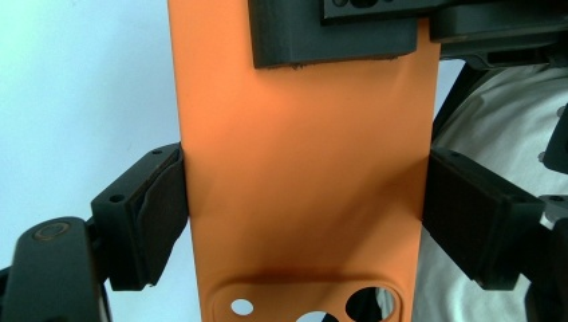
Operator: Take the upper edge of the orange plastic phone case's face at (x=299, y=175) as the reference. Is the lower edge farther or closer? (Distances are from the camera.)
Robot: farther
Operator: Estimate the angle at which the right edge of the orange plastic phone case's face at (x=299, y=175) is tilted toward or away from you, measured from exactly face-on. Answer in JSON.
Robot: {"direction": "away", "degrees": 4}
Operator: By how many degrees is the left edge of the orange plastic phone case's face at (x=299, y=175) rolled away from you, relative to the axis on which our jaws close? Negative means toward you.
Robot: -1
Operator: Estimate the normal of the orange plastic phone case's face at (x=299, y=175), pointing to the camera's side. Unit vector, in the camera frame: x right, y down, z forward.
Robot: [0.01, 0.20, -0.98]
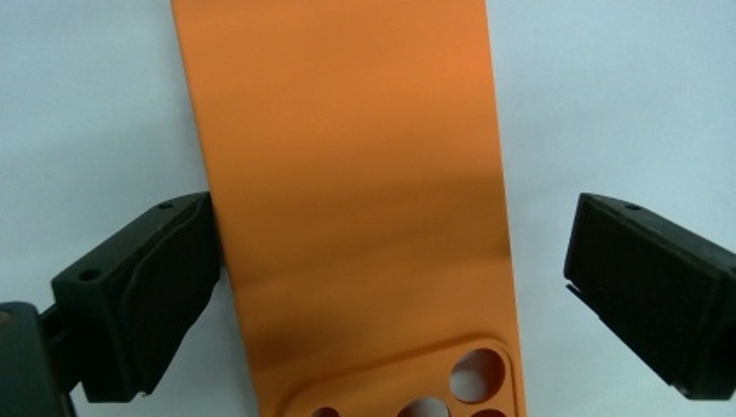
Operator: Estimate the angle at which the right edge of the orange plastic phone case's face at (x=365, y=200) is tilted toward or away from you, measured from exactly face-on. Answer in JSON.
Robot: {"direction": "away", "degrees": 12}
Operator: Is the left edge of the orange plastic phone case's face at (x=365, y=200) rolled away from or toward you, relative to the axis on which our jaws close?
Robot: toward
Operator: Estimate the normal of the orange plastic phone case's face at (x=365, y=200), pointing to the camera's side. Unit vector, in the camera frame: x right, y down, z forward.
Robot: [0.22, 0.11, -0.97]
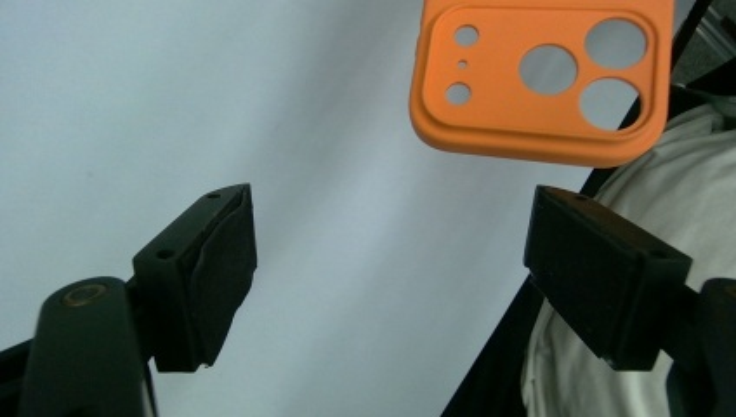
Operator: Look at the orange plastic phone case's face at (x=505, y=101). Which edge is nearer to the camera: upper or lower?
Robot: the lower edge
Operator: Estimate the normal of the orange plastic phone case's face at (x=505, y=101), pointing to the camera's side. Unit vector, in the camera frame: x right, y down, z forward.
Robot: [-0.17, -0.14, -0.97]
